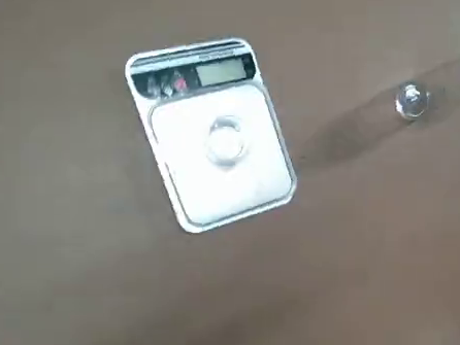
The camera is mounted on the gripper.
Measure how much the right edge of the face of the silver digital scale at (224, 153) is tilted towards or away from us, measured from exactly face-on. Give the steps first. Normal (right, down, forward): x=0.13, y=-0.06, z=-0.99
Result: 7 degrees away
